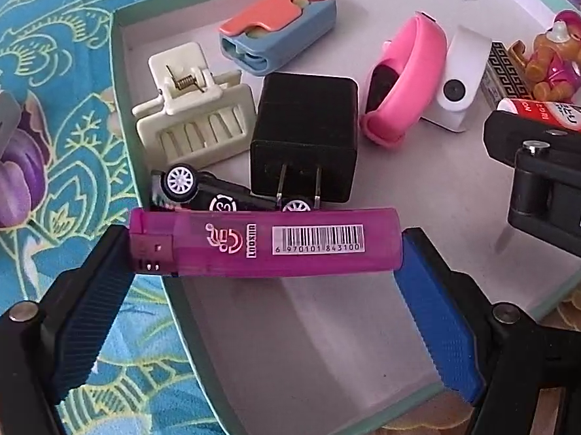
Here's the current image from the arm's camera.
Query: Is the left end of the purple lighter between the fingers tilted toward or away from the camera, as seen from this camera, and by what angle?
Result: 2 degrees toward.
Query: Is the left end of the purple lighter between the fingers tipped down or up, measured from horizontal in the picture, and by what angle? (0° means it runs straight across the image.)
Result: 0 degrees.
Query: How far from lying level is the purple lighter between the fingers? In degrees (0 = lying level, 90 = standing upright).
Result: 3 degrees.
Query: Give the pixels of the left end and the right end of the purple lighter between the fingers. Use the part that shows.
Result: column 125, row 240 and column 401, row 241
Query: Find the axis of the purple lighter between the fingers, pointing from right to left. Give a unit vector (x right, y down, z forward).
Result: (-1.00, 0.00, -0.10)
